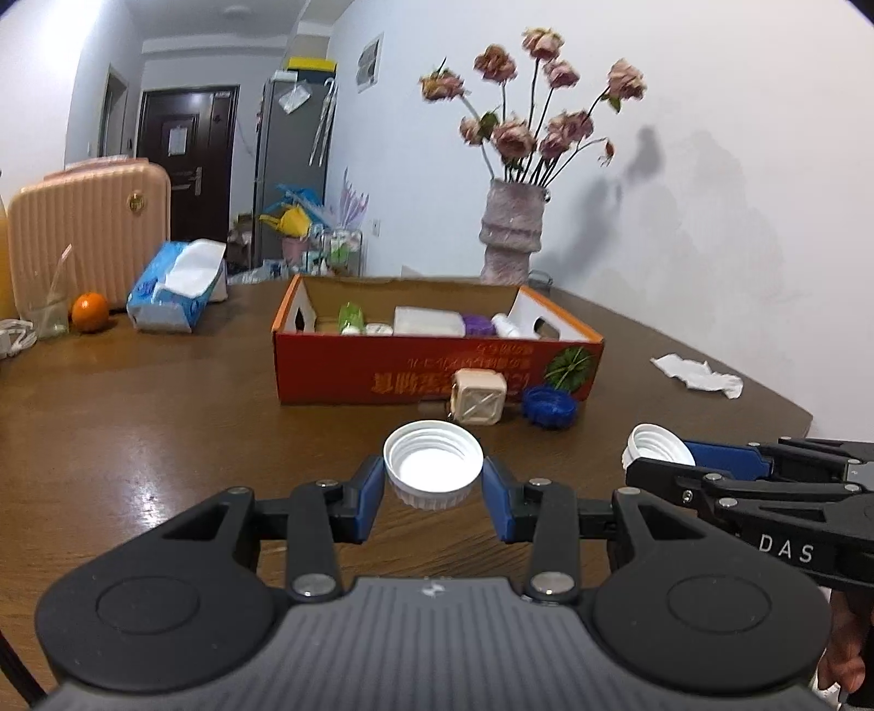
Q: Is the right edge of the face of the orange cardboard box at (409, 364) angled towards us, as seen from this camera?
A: no
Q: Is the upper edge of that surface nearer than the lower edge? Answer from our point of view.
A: yes
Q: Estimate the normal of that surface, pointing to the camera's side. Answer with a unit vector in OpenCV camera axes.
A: (0.22, 0.44, -0.87)
